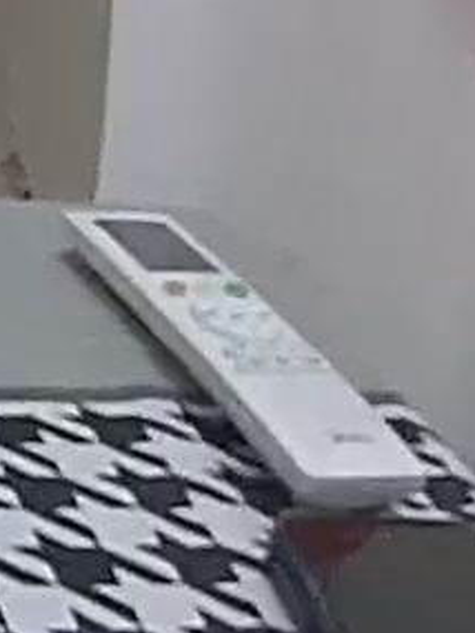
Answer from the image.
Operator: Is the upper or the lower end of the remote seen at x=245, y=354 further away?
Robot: Upper
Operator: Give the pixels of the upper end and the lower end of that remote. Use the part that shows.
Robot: x=83, y=200 and x=396, y=518
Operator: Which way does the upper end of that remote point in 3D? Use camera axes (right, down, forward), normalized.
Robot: (-0.50, -0.43, 0.75)
